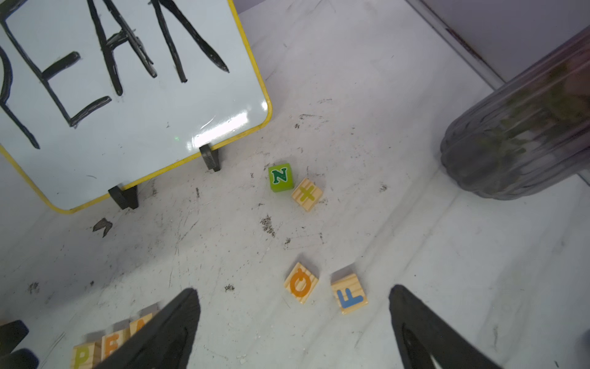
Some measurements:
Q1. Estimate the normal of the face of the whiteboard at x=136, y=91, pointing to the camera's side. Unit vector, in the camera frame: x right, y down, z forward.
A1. [0.08, 0.35, -0.93]

